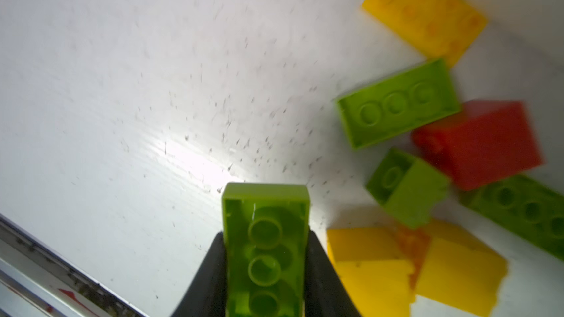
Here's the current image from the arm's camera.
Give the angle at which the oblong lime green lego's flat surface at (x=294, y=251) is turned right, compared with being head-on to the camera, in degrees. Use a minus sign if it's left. 6
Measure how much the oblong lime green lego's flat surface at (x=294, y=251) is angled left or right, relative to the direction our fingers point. left by 2°
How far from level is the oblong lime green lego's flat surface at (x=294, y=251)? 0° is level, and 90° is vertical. 5°
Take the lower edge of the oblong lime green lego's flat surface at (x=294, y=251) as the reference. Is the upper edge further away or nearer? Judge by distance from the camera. nearer
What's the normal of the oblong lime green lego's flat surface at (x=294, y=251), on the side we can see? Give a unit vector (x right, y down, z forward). (0.04, 0.23, -0.97)
